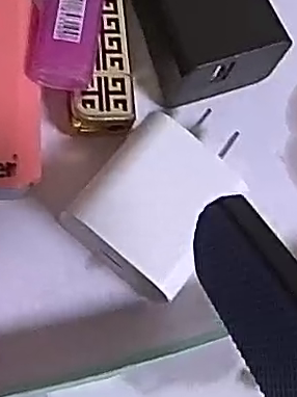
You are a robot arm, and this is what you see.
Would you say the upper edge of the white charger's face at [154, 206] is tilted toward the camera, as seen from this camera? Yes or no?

No

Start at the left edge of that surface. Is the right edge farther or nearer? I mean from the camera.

Farther

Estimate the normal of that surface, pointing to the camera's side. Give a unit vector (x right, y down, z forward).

[0.24, -0.19, -0.95]

